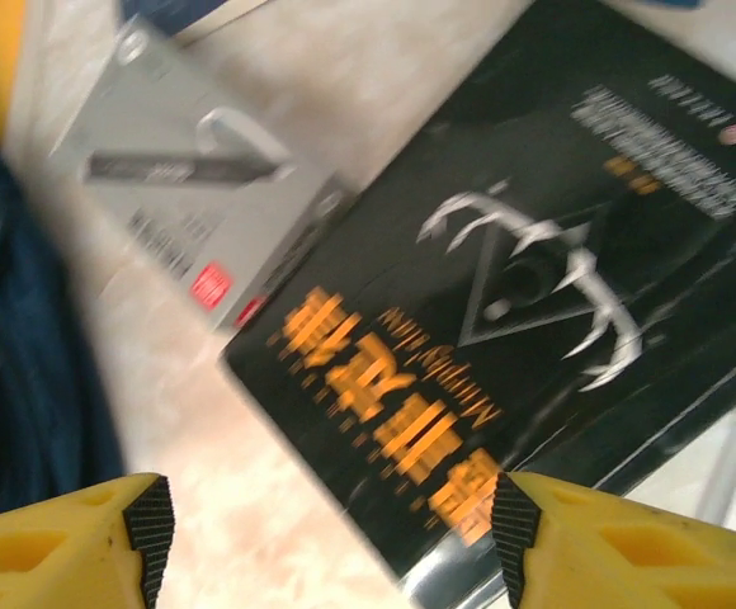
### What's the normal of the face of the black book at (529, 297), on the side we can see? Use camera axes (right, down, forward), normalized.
[-0.31, -0.08, -0.95]

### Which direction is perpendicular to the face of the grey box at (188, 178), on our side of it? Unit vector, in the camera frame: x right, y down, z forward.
[-0.31, -0.10, -0.95]

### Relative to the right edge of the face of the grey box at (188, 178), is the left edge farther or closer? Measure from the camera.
Farther

